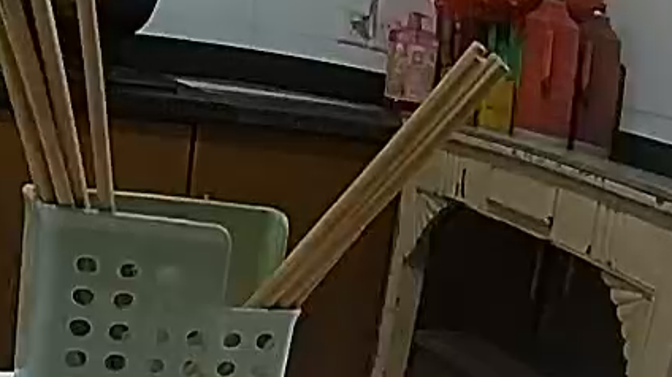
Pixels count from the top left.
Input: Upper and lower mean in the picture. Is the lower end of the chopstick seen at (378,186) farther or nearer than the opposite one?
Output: farther
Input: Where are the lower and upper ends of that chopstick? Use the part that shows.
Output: (260,316) and (492,55)
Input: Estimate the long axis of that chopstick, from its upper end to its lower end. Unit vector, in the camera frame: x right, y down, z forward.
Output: x=-0.64, y=0.72, z=0.25
